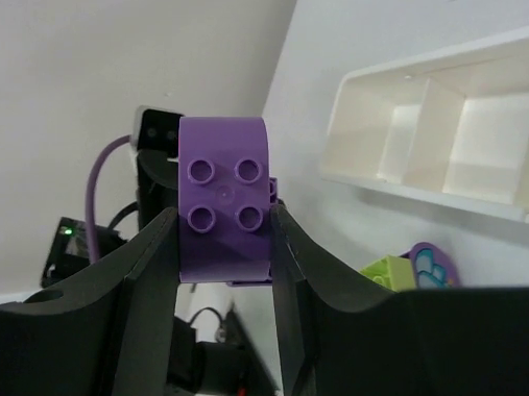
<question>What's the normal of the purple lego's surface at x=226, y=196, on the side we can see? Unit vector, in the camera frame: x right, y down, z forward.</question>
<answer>x=0.08, y=-0.12, z=-0.99</answer>
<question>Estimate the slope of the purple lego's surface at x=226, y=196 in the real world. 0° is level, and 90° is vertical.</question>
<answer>71 degrees</answer>
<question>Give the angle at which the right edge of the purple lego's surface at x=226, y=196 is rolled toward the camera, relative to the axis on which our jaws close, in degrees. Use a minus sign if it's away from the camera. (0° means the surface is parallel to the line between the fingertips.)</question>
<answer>-2</answer>
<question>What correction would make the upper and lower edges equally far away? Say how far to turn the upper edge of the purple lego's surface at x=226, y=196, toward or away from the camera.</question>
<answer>turn it 7 degrees toward the camera</answer>
